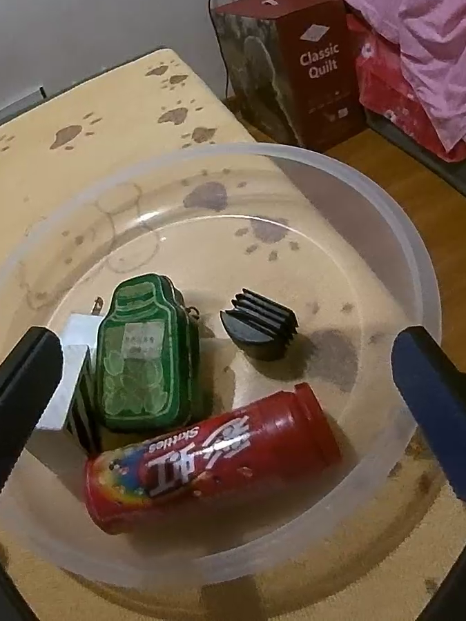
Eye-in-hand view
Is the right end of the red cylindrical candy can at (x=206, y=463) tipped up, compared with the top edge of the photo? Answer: Yes
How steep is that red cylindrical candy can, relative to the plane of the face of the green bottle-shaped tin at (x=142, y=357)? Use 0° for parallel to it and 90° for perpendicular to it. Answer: 13°
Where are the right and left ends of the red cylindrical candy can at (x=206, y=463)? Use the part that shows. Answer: (x=326, y=419) and (x=82, y=493)
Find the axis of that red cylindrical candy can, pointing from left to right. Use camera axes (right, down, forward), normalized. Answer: [0.93, -0.36, -0.03]
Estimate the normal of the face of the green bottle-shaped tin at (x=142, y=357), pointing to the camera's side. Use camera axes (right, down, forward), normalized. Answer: [-0.40, -0.33, -0.85]
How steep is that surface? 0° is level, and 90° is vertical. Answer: 16°
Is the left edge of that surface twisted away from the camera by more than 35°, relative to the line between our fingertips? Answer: No
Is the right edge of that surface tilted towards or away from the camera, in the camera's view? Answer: Towards the camera
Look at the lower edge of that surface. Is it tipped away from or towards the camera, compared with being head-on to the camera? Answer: Towards the camera
